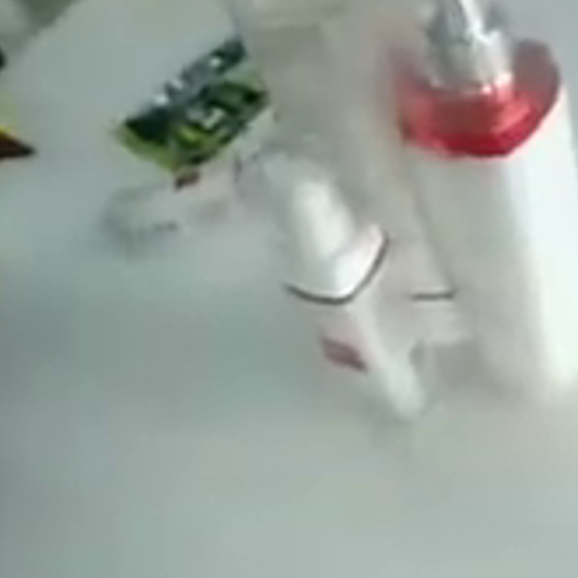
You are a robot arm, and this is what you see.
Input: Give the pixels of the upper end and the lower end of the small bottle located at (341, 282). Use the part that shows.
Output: (276, 148) and (408, 416)
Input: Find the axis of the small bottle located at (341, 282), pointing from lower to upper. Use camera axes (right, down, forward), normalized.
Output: (-0.39, -0.71, -0.58)
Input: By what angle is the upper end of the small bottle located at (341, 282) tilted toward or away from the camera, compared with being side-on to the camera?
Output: Toward the camera by 39°.
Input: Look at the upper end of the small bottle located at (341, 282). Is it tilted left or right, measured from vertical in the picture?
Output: Left.
